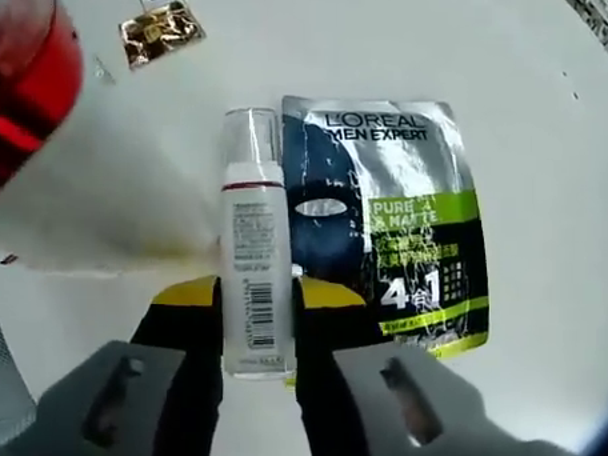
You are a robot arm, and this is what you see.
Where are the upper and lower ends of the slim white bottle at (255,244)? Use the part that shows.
(253,108) and (258,377)

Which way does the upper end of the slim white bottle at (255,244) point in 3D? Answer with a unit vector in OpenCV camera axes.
[-0.07, -0.98, 0.19]

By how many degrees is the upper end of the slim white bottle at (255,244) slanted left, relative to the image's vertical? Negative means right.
1

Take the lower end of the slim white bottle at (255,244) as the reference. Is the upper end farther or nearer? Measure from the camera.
Farther

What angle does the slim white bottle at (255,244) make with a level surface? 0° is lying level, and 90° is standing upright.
2°

